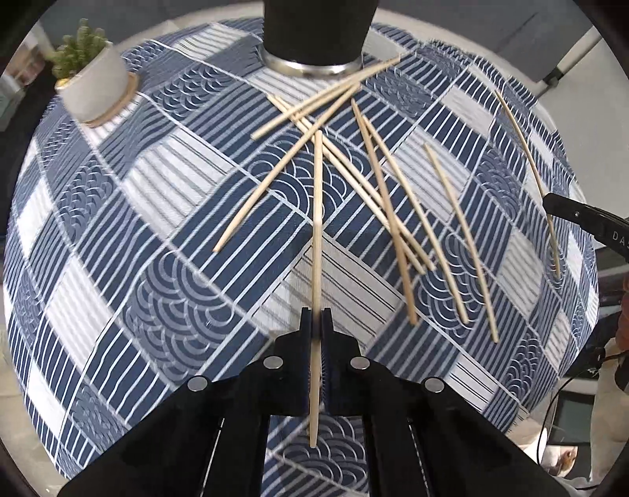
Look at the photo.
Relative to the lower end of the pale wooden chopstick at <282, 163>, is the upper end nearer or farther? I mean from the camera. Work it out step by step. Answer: Ends: upper <359, 84>; lower <214, 251>
Axis, lower to upper (right, down, forward): [0.52, -0.81, 0.27]
Result: Farther
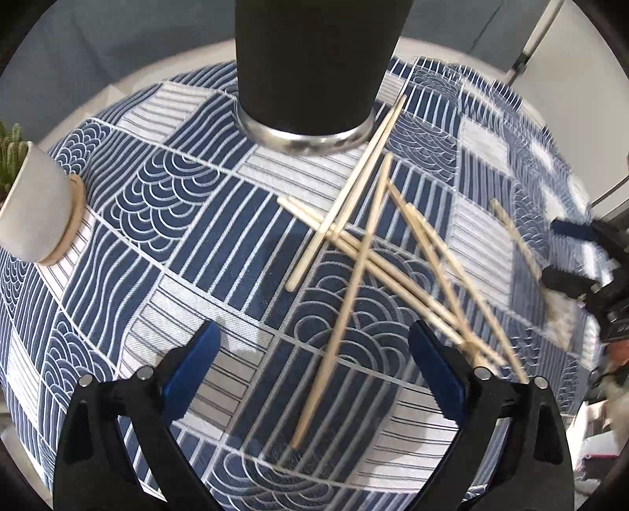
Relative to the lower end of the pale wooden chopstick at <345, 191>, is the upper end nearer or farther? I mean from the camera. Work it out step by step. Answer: Ends: upper <401, 95>; lower <288, 290>
Axis, lower to upper (right, down, forward): [0.46, -0.82, 0.34]
Result: Farther
